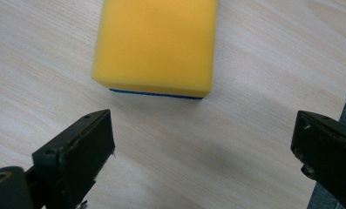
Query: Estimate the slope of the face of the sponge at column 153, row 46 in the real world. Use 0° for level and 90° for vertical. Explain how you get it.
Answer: Normal (right, down, forward): [-0.02, -0.12, -0.99]
Up: [-0.01, -0.15, -0.99]
Result: 2°
